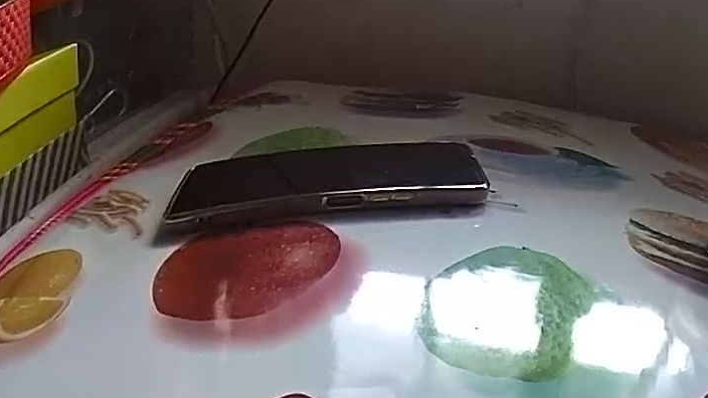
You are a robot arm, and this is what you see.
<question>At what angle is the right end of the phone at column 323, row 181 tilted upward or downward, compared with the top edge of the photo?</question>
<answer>Up by 6 degrees</answer>
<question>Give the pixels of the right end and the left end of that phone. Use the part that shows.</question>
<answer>column 490, row 174 and column 158, row 208</answer>
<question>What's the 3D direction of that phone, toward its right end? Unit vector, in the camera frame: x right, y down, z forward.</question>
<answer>[1.00, -0.04, 0.03]</answer>
